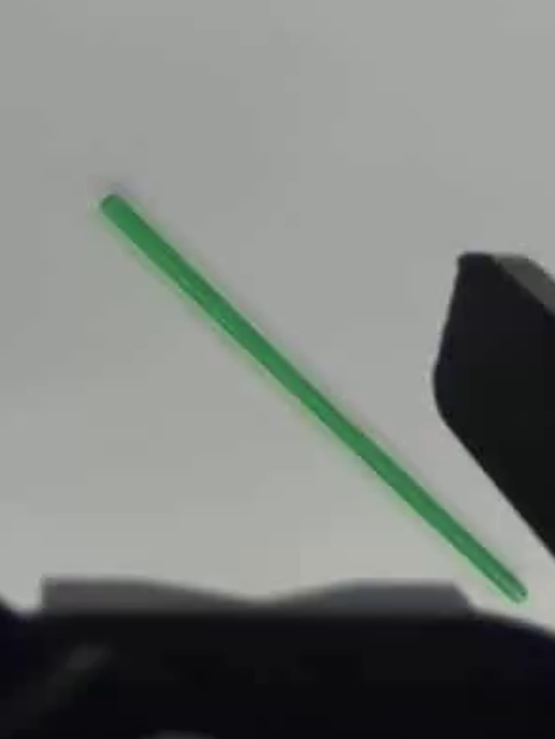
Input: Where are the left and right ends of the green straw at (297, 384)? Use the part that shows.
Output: (102, 199) and (523, 599)
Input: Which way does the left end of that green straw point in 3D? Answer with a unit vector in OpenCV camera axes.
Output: [-0.58, -0.57, -0.59]
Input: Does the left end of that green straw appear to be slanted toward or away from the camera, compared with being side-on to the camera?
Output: Toward the camera
